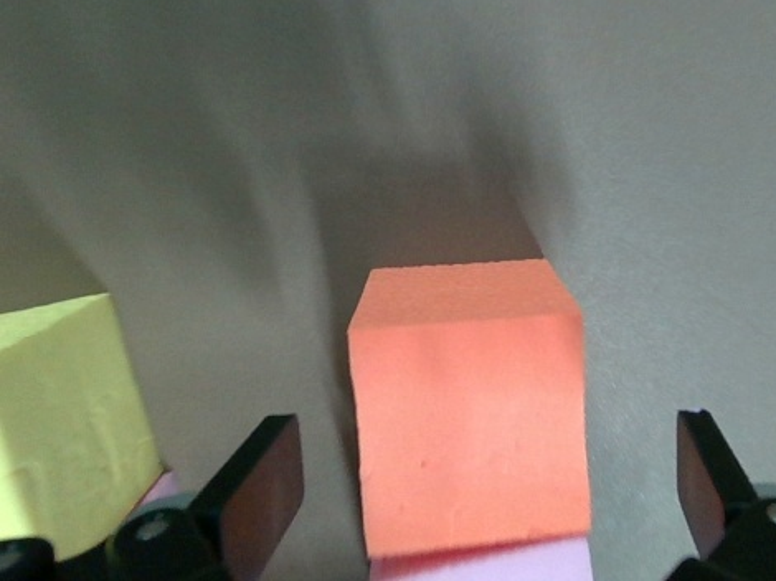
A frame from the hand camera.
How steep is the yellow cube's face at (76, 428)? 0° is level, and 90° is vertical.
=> 89 degrees.
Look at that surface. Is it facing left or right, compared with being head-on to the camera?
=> Right.
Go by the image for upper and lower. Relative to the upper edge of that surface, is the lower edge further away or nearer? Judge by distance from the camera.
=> Nearer.
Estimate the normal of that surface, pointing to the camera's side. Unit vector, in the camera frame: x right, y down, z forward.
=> x=0.97, y=-0.22, z=-0.13
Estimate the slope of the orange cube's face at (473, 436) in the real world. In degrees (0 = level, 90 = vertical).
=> 3 degrees.
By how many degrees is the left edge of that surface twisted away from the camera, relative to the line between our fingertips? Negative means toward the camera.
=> -7
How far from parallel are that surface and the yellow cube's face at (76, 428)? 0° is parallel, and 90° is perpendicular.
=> 89 degrees.
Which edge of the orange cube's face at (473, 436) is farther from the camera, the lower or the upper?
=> Lower.
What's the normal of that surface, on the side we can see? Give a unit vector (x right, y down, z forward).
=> x=-0.09, y=0.23, z=-0.97
